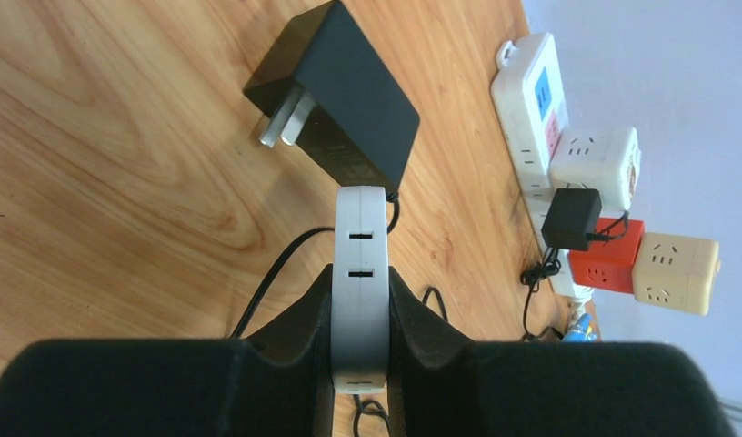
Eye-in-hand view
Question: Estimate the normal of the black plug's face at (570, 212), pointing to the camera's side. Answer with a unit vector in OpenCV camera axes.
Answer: x=-0.47, y=-0.60, z=-0.65

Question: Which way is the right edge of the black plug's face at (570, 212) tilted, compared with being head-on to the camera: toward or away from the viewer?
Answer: toward the viewer

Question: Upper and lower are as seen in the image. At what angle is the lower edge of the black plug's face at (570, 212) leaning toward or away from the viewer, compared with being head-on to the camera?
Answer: toward the viewer by 38°

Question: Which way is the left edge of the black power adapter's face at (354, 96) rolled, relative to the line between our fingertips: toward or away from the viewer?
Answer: toward the viewer

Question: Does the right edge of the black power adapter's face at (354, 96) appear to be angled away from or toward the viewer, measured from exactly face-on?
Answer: away from the viewer

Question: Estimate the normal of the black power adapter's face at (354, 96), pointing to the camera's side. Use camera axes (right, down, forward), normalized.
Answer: x=0.75, y=0.03, z=-0.66

